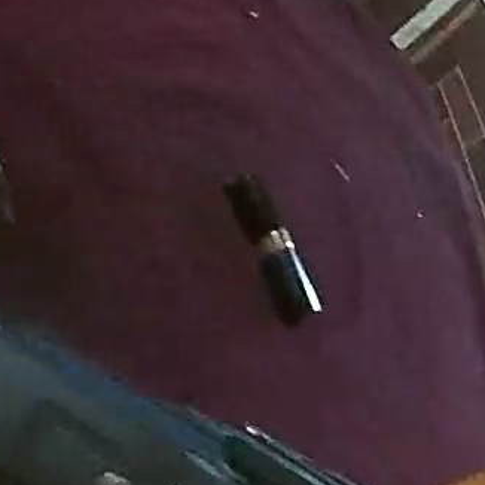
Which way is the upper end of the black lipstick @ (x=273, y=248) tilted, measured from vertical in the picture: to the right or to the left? left
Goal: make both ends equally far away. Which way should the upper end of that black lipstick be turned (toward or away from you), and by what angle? turn it 5° toward me
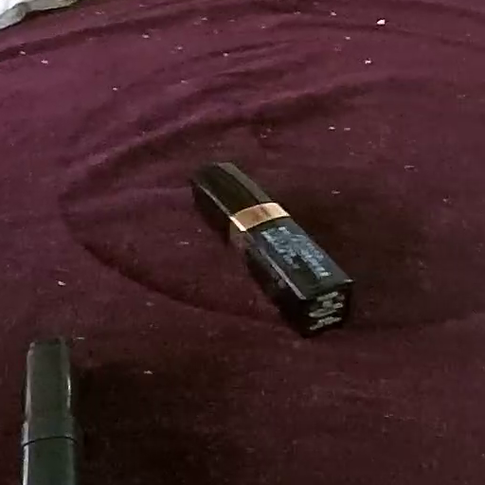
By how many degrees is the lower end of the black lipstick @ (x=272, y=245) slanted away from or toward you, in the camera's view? 44° toward
